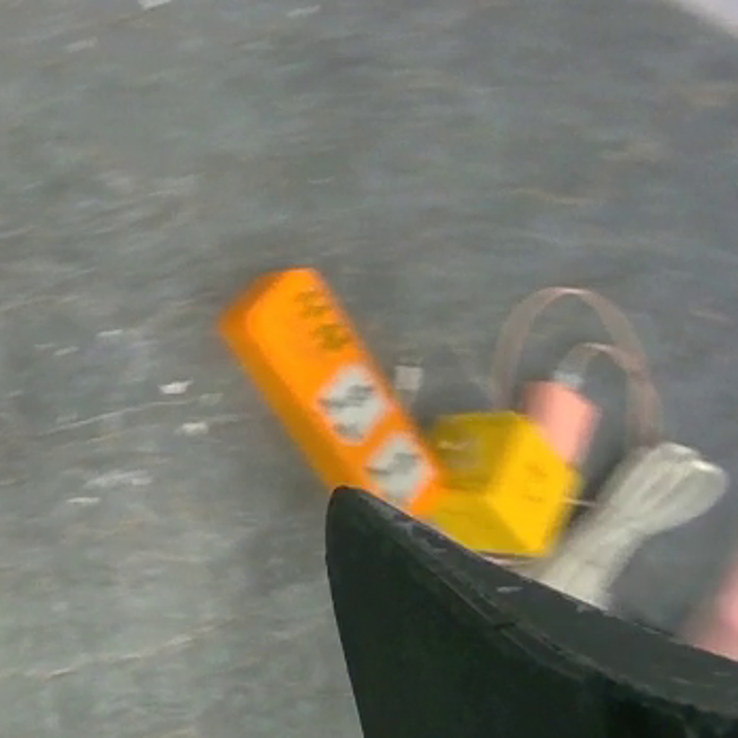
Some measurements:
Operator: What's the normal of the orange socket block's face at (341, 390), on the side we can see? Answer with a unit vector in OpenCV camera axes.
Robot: x=0.67, y=-0.02, z=-0.74
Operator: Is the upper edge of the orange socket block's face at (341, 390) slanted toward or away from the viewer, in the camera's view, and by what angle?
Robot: 0°
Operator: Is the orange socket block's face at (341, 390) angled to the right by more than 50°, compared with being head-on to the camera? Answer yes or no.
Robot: No
